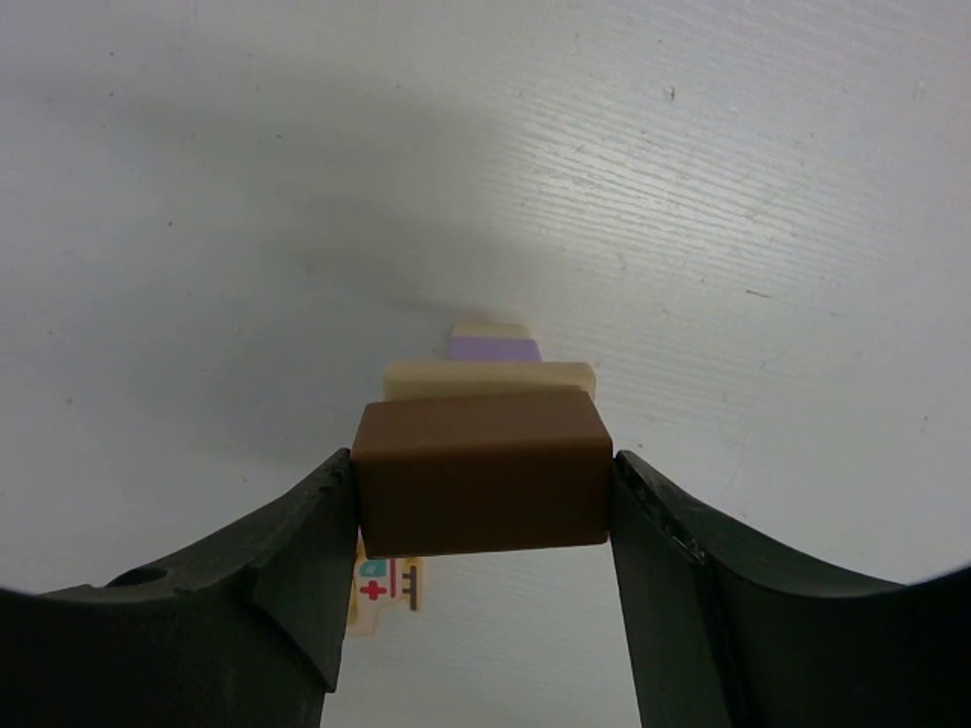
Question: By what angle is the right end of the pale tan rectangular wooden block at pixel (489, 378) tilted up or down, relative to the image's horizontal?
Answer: up by 2 degrees

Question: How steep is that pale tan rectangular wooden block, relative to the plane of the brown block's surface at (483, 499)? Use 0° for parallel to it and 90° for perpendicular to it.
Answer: 3 degrees

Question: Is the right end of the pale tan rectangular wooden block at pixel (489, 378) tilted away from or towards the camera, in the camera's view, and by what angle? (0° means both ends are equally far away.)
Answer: away by 3 degrees

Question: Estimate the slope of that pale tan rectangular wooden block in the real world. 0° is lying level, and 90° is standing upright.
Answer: 3 degrees

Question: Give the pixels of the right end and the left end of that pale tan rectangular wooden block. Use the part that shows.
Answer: (595, 374) and (384, 381)

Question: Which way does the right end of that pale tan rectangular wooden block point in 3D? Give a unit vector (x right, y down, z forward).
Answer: (1.00, -0.03, 0.05)

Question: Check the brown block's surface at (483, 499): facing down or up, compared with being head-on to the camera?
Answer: down

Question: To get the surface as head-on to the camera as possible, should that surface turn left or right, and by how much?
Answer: 0 degrees

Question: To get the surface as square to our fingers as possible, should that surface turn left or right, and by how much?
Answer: turn it left by 1 degree

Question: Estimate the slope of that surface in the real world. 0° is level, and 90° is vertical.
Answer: 2 degrees

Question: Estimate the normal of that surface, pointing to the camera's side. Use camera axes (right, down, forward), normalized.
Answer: (0.00, 0.34, -0.94)

